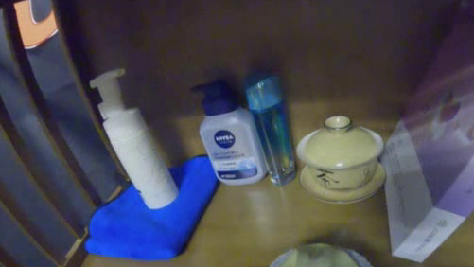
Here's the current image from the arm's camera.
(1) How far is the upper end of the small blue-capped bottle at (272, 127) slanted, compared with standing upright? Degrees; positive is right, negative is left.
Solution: 1
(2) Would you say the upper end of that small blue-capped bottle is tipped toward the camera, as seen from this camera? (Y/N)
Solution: Y
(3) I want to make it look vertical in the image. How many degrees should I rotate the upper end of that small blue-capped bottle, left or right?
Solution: Turn it 13 degrees right
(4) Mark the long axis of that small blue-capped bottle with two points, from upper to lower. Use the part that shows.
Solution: (259, 72) and (286, 183)
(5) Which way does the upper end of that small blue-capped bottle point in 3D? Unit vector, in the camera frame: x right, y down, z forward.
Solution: [-0.25, -0.89, -0.39]
